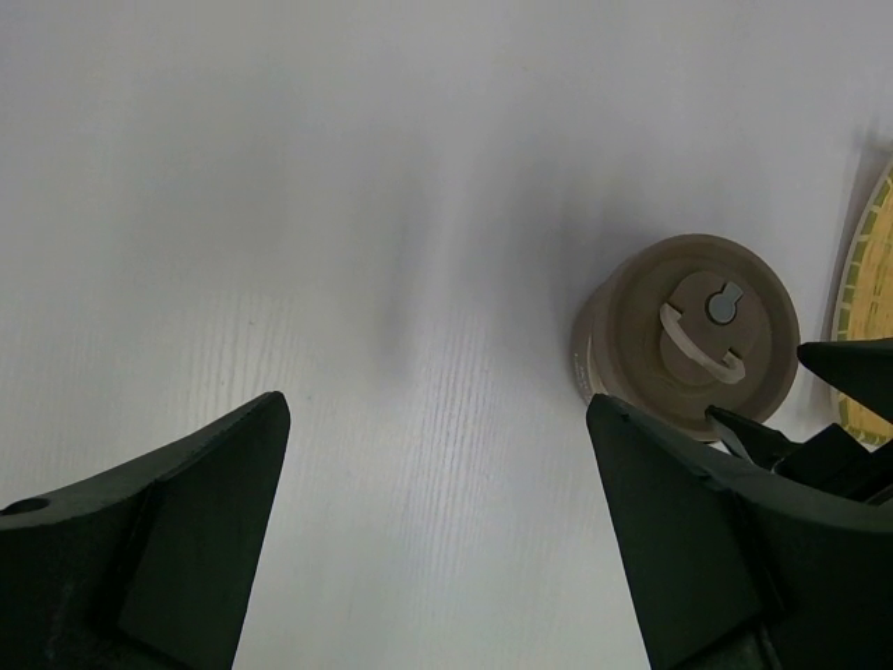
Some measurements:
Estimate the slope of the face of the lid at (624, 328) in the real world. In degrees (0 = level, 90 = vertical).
10°
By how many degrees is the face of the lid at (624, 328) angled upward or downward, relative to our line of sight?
7° up
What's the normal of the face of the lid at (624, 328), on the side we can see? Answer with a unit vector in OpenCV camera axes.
[0.03, -0.10, -0.99]
